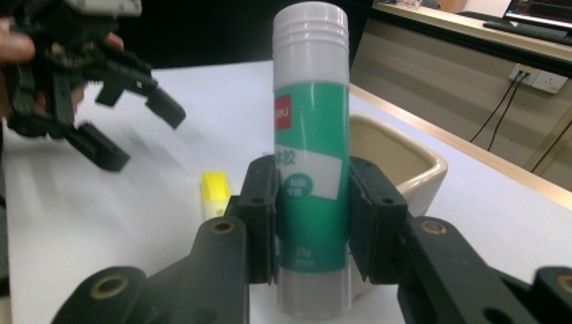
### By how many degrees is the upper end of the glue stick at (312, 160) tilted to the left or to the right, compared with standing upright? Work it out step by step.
Ends: upper (311, 2); lower (312, 317)
Axis, lower to upper (right, down, forward): [0.00, -1.00, 0.02]
Up: [0.14, -0.81, -0.57]
Result: 16° left

